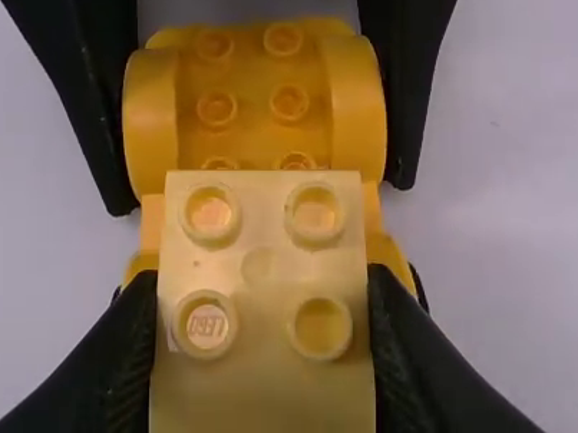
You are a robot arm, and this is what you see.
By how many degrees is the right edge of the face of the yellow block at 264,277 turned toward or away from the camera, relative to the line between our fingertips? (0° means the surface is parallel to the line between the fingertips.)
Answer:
0°.
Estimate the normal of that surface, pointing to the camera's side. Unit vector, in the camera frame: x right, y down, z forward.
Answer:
(0.03, -0.18, -0.98)
